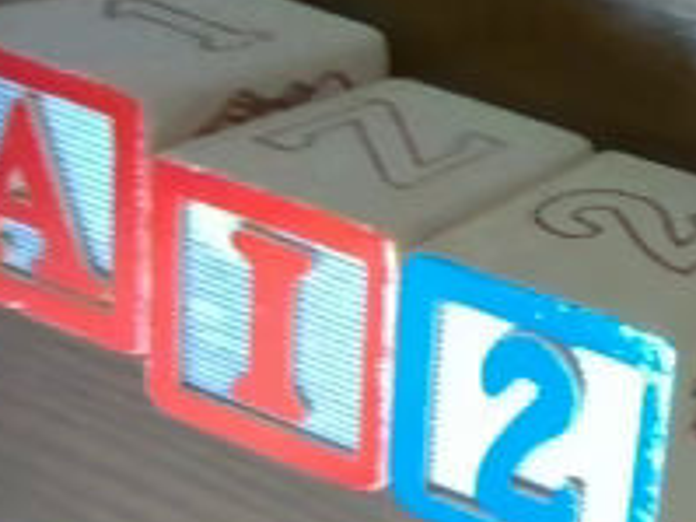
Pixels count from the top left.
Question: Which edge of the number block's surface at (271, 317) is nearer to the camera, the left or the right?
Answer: right

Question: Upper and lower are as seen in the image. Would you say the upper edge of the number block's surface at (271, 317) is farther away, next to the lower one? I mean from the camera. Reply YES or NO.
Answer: NO

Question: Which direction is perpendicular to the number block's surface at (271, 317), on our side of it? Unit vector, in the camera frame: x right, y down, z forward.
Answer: (-0.70, 0.34, -0.63)

